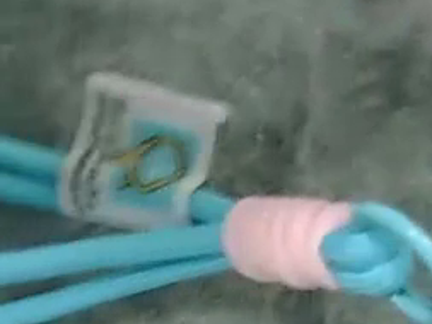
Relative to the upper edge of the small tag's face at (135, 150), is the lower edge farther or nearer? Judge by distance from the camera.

nearer

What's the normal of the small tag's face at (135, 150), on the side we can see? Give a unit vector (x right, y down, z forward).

(0.11, -0.22, -0.97)

